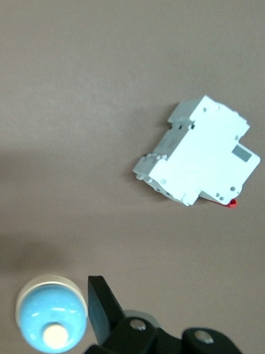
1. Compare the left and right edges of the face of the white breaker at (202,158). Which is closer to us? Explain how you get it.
Normal (right, down, forward): (0.34, 0.13, -0.93)
Result: Left
